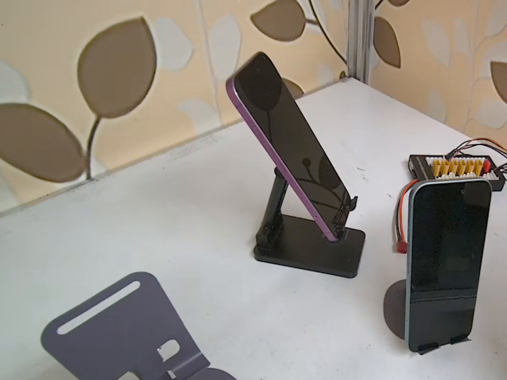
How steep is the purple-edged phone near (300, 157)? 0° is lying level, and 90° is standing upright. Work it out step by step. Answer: Ends: upper (240, 64); lower (349, 232)
Axis, lower to upper (right, down, forward): [-0.60, -0.75, -0.27]
Up: [-0.12, -0.81, -0.57]
Result: 57 degrees
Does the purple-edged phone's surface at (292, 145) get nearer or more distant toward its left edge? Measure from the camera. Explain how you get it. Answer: Normal (right, down, forward): [0.70, -0.34, -0.63]
Result: Nearer
